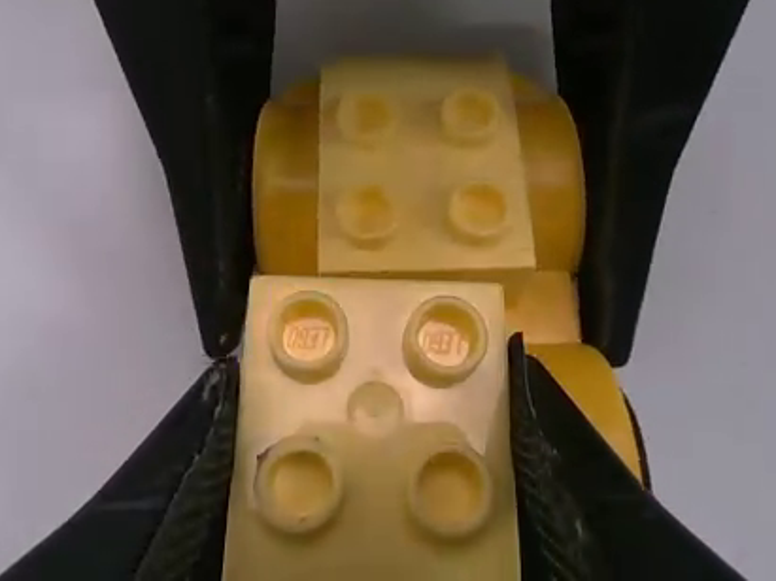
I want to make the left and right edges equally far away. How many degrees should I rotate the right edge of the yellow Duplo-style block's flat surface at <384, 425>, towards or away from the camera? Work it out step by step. Normal (right, down, forward): x=0.04, y=-0.27, z=-0.96
Result: Turn it towards the camera by 2 degrees.
